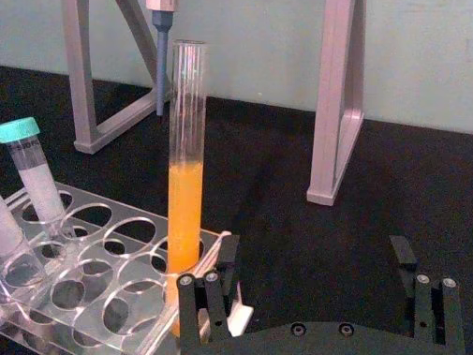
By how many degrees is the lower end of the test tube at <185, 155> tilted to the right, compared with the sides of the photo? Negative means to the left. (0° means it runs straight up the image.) -1
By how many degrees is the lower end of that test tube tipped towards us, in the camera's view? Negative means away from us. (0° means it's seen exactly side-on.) -22
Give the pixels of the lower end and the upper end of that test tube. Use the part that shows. <184, 273> and <187, 40>
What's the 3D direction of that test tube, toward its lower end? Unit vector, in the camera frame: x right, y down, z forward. (-0.04, 0.92, 0.39)
